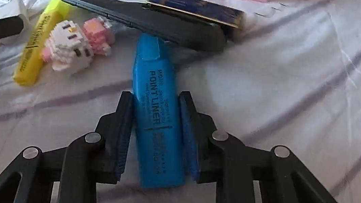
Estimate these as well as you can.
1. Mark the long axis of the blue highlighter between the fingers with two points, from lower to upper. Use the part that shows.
<163, 187> and <149, 33>
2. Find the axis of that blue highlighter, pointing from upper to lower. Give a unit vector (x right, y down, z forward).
(0.14, 0.91, -0.40)
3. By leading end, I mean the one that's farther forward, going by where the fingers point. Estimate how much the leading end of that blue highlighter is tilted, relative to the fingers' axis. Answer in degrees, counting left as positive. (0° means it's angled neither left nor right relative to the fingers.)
5
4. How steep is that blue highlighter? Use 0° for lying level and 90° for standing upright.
2 degrees
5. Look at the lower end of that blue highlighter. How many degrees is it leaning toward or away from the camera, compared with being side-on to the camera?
Toward the camera by 25 degrees
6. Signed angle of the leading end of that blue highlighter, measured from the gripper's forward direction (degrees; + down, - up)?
-35
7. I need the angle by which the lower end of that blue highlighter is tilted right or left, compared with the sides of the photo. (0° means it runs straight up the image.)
Right by 5 degrees
